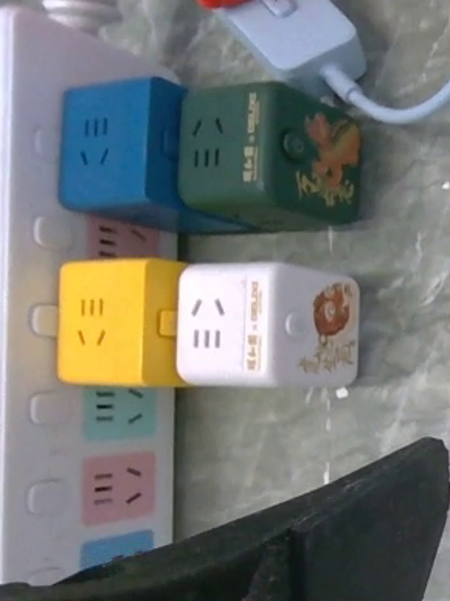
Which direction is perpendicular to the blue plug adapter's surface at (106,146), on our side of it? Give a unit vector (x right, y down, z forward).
[-0.77, -0.11, -0.63]
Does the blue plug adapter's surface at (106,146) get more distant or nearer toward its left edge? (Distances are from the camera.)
more distant
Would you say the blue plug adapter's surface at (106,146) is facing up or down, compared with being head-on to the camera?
up
